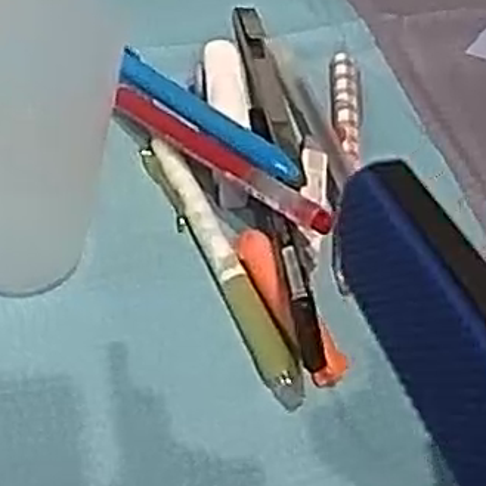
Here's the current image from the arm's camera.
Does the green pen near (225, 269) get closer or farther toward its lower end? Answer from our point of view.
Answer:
closer
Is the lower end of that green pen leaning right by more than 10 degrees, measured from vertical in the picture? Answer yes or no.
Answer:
yes
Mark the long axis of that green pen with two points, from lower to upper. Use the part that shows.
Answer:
(294, 398) and (155, 139)
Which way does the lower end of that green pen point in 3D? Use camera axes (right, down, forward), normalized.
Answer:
x=0.45, y=0.78, z=-0.44
